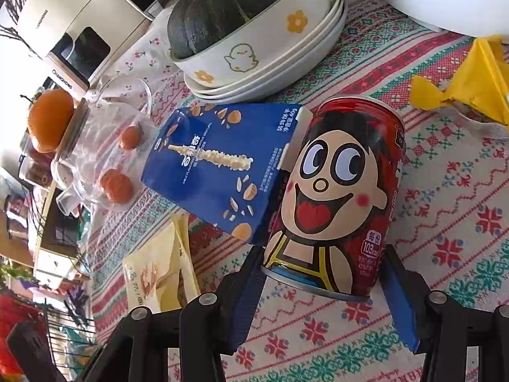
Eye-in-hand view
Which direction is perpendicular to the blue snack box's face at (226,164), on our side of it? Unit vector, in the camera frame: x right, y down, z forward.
(-0.60, -0.29, -0.75)
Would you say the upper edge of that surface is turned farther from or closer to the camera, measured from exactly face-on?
farther
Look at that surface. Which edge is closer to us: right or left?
right
